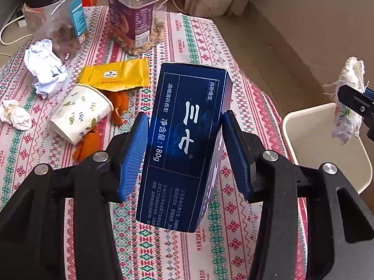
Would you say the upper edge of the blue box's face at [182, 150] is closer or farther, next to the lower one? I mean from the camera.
Closer.
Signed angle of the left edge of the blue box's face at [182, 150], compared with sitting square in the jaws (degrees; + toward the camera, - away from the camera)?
-9
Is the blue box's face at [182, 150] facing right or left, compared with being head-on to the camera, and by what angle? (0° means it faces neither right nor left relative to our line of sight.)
Left by 9°.
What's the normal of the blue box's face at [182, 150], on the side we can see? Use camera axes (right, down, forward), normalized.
(-0.13, 0.12, -0.98)
